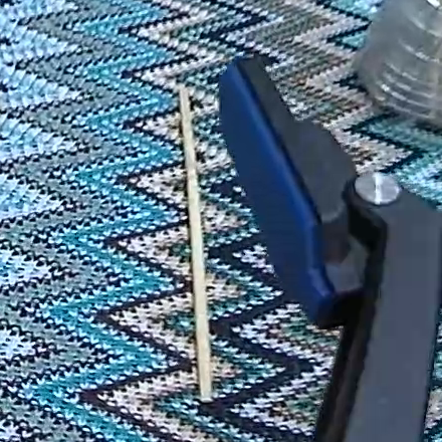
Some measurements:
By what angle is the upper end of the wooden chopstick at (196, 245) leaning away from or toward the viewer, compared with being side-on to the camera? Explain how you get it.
Ends: upper (182, 85); lower (205, 401)
Axis, lower to upper (right, down, forward): x=-0.11, y=-0.88, z=0.46
Result: 27 deg away
